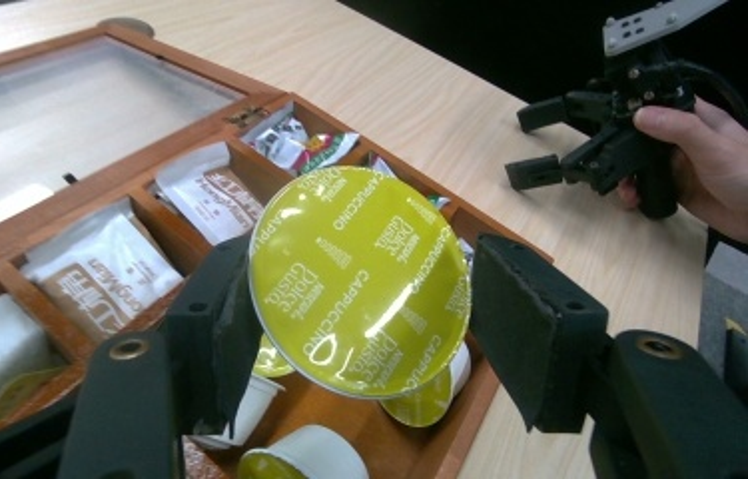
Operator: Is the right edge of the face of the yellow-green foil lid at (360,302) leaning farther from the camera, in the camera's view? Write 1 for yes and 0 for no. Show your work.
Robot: Normal (right, down, forward): (0.23, -0.27, -0.93)
Result: 1
